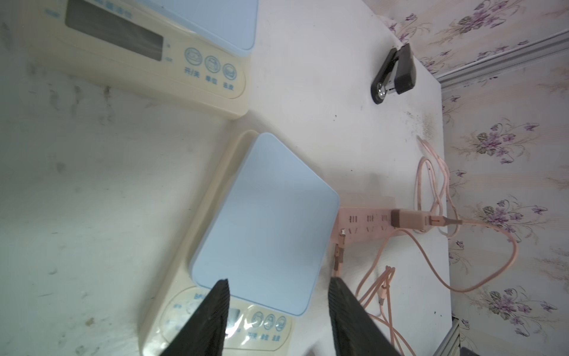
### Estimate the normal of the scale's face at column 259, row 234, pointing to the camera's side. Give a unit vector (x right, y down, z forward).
(0.62, -0.01, -0.79)

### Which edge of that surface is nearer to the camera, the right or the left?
Left

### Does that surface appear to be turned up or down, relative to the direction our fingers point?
Up

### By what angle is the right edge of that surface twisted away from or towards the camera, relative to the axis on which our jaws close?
Away by 37 deg

